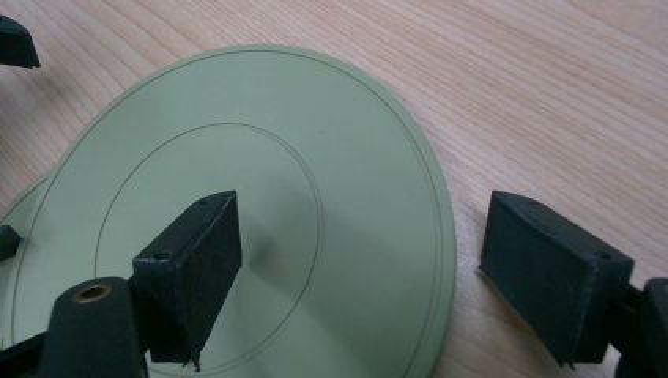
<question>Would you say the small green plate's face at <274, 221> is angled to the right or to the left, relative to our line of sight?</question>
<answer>Left.</answer>
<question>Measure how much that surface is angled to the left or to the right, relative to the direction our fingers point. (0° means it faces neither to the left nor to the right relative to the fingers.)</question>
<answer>15° left.</answer>
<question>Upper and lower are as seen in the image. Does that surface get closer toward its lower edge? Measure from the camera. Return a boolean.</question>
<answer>True</answer>
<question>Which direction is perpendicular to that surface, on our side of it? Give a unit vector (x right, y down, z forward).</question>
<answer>[-0.20, -0.31, -0.93]</answer>
